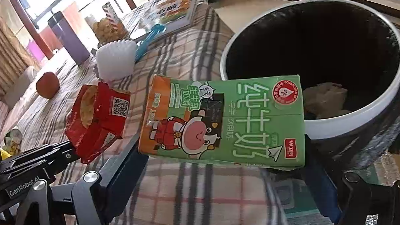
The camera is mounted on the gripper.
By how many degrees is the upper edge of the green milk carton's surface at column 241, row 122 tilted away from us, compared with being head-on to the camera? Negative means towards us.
16
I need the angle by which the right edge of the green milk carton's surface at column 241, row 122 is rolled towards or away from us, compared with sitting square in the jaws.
towards by 11 degrees
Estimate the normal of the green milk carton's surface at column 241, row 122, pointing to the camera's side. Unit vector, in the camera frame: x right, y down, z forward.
x=-0.28, y=-0.32, z=-0.91
